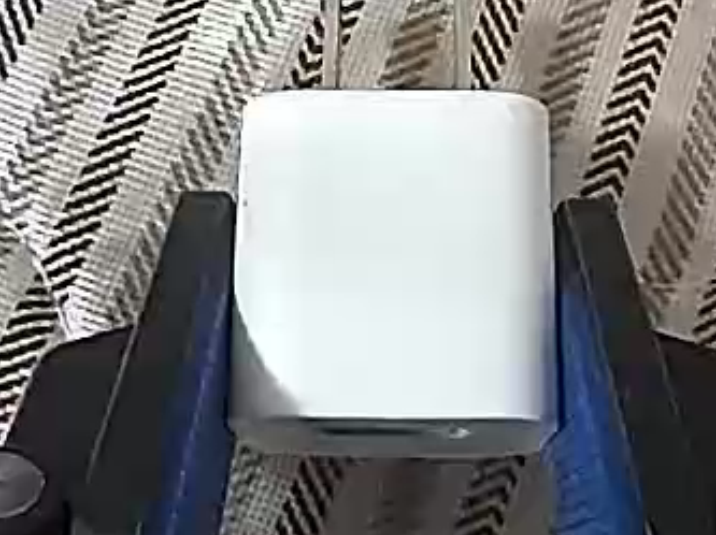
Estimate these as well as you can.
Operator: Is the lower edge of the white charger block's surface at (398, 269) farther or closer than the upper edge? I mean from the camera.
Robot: closer
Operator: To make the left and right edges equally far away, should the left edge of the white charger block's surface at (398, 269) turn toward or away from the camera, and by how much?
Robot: turn it toward the camera by 1°
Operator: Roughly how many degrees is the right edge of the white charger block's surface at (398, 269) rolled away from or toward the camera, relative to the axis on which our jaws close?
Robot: toward the camera by 2°
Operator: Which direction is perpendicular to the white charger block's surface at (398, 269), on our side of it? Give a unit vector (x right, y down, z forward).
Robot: (-0.05, -0.26, -0.97)
